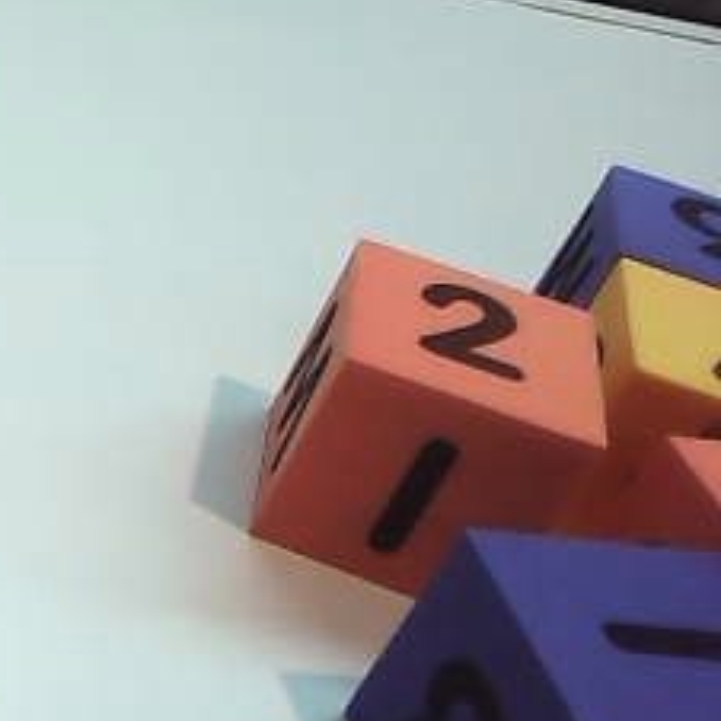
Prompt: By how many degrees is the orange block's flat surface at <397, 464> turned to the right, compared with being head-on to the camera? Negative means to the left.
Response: -4

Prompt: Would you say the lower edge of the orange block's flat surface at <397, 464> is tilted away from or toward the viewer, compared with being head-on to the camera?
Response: away from the viewer

